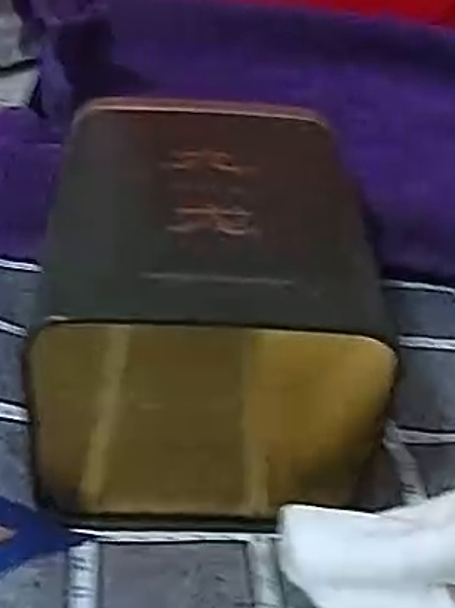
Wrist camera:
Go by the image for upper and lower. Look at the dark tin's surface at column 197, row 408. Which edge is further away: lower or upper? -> Lower.
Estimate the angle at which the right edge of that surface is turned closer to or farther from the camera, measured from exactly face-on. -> 1° farther.
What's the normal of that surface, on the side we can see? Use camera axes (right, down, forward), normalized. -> [0.03, 0.58, -0.81]
